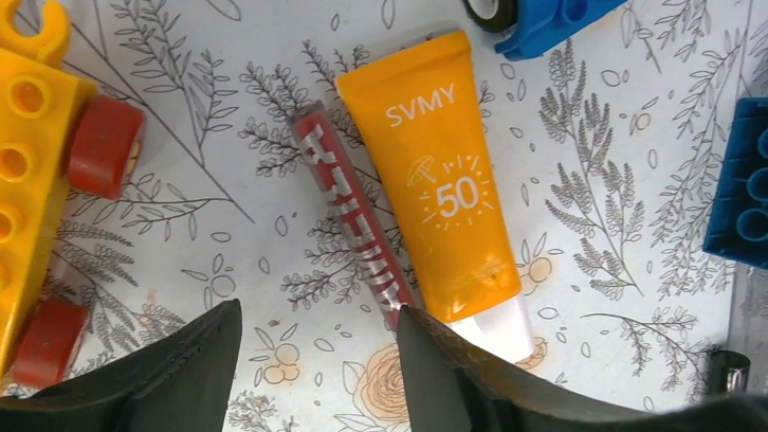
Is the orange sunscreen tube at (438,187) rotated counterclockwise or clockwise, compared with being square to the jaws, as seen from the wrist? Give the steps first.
Ends: upper (397,52); lower (477,317)
Axis, lower to upper (right, down, forward): [-0.32, -0.92, -0.22]
Fingers: [-0.09, -0.70, 0.71]
Result: Counterclockwise

